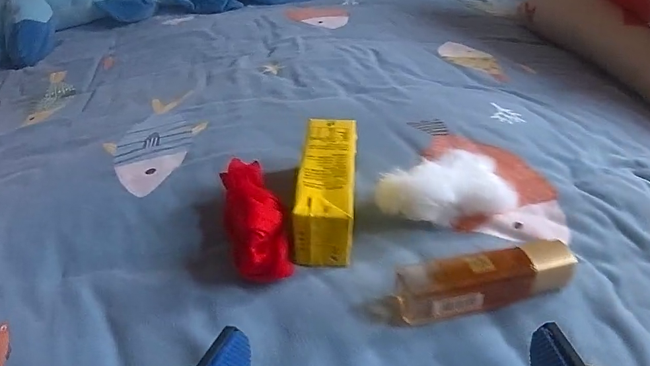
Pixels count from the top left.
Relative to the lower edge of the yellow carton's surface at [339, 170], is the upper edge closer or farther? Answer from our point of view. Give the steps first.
Normal (right, down, forward): (-0.01, -0.76, -0.64)
Result: Farther.
